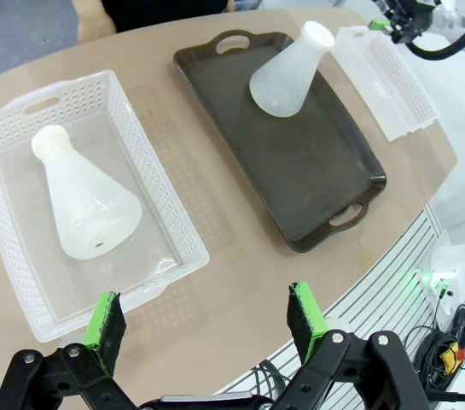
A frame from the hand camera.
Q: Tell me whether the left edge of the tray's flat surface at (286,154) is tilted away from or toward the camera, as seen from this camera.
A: Toward the camera.
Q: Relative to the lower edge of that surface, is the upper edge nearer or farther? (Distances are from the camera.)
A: Farther.
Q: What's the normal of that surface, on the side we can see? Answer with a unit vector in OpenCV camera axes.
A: x=0.35, y=-0.28, z=-0.89
